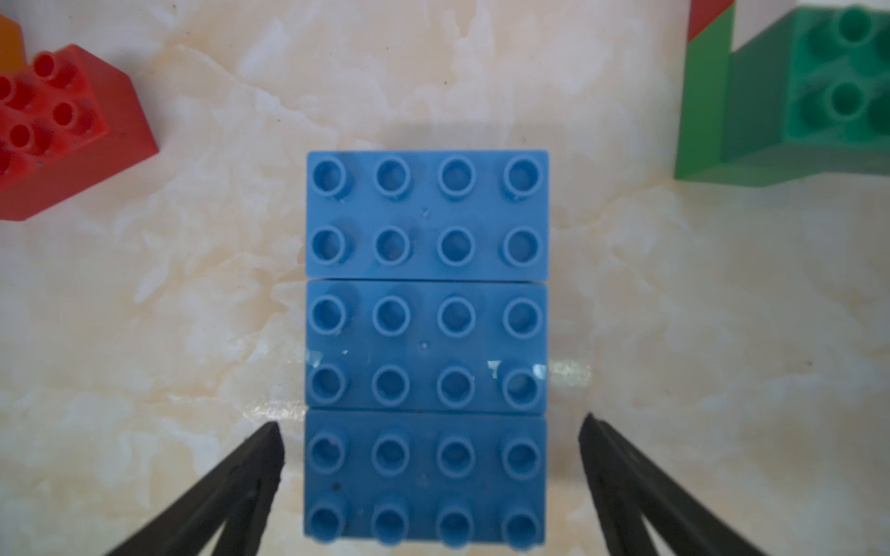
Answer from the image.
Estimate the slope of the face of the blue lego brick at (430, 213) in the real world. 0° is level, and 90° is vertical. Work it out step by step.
Normal (right, down, forward): (-0.01, 0.02, -1.00)
Up: (0.00, 0.02, -1.00)
Result: 1°.
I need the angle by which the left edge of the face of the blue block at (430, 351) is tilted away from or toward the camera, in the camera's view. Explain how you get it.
Normal (right, down, forward): (0.00, 0.00, -1.00)
Result: Away by 3°.
